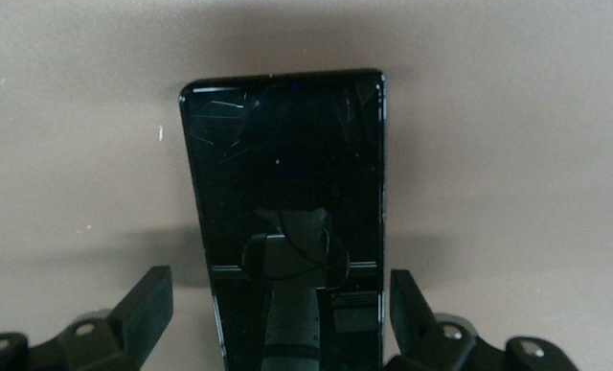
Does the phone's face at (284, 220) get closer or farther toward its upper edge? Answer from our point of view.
Closer
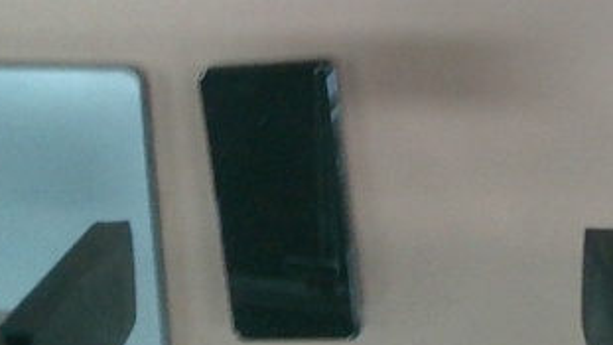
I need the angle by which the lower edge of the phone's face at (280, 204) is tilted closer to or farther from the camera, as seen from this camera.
27 deg farther from the camera
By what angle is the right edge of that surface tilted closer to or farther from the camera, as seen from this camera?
16 deg closer to the camera
